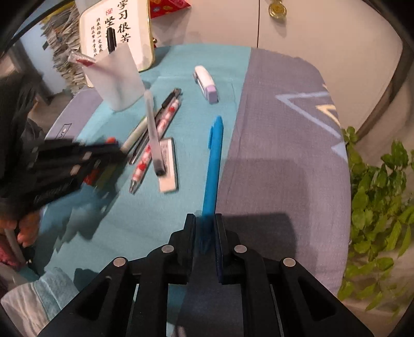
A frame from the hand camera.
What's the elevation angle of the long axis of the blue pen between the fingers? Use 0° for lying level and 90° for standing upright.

0 degrees.

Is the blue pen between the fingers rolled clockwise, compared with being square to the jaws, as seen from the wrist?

Yes.

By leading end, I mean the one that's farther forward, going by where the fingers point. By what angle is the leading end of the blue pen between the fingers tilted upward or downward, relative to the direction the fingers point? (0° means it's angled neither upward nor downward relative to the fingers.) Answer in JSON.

{"direction": "up", "degrees": 52}

